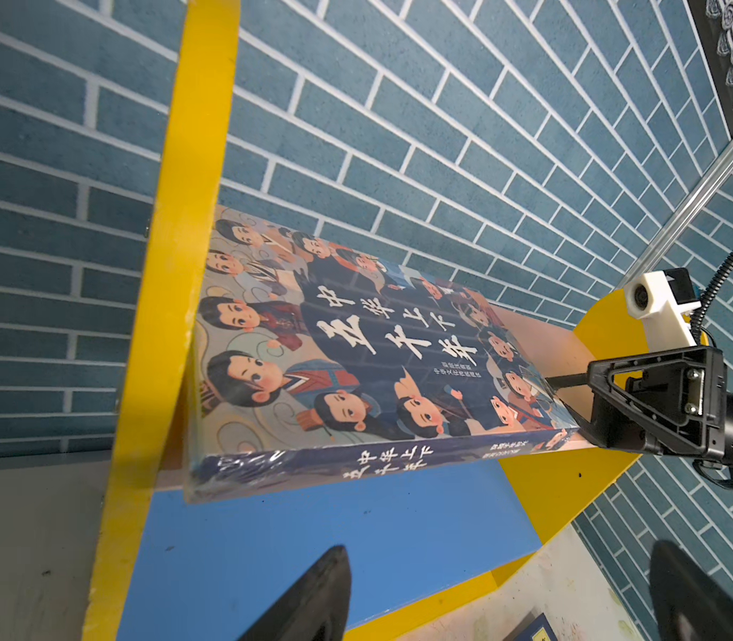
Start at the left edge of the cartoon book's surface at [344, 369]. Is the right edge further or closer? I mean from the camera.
further
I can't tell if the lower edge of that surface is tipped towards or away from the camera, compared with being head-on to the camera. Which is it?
towards
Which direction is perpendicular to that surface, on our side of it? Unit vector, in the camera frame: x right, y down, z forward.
(0.38, -0.77, -0.52)
